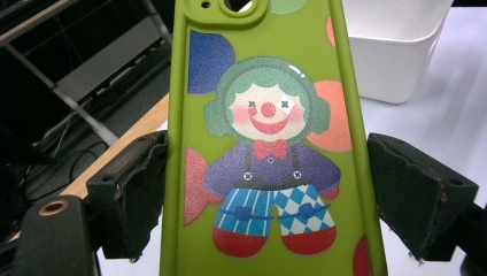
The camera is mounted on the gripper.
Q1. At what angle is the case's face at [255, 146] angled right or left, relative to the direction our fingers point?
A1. right by 2°

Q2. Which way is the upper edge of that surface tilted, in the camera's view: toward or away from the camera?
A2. away

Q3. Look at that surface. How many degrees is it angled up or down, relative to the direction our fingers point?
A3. up by 33°

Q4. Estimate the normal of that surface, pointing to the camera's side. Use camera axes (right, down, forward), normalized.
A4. [0.03, -0.27, -0.96]

